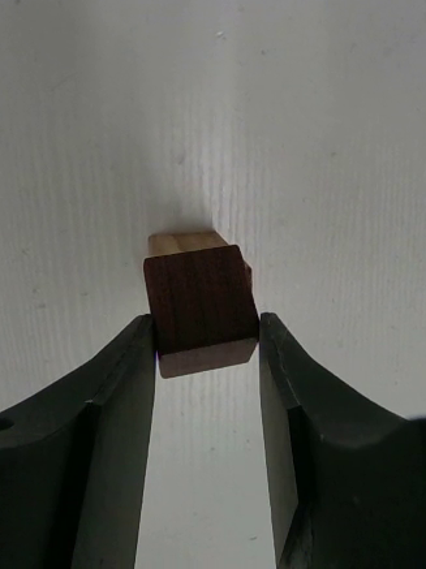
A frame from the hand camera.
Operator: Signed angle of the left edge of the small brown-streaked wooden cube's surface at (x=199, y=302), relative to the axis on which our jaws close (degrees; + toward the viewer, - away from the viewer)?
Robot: 5
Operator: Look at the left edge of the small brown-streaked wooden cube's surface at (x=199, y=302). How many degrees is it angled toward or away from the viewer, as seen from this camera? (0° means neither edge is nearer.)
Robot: 2 deg toward the viewer
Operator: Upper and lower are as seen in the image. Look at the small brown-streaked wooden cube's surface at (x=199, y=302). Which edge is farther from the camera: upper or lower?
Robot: the upper edge
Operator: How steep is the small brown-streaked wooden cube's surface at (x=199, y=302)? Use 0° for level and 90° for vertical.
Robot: 39 deg
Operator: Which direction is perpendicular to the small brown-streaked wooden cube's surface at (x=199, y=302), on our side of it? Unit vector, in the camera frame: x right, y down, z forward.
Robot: [0.06, -0.36, -0.93]
